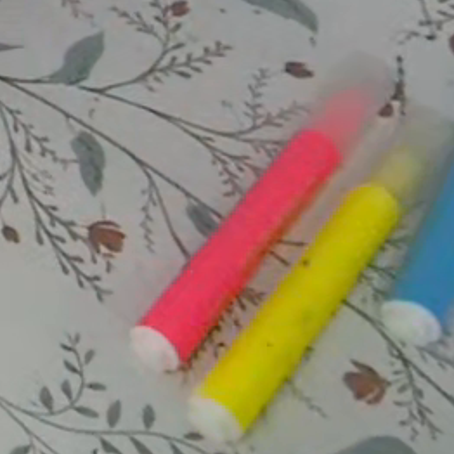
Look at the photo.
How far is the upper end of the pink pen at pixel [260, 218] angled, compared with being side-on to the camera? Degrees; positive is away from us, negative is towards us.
37
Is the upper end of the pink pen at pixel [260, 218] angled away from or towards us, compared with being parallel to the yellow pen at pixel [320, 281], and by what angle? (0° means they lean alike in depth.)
3 degrees away.
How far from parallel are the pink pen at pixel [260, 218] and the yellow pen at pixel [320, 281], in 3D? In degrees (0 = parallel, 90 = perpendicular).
3 degrees.
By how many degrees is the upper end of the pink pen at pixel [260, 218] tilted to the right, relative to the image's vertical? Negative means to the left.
39
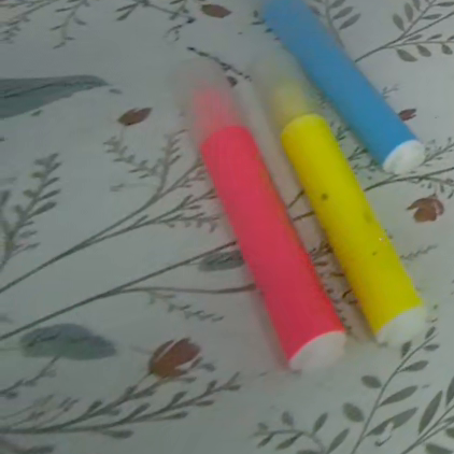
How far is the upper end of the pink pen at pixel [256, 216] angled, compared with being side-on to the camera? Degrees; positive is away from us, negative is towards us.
37
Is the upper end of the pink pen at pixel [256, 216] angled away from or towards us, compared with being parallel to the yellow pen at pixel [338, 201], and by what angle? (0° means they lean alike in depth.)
3 degrees away.
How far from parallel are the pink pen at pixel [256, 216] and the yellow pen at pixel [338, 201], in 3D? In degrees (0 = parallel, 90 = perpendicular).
3 degrees.
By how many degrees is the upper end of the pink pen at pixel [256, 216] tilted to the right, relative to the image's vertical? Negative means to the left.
-24
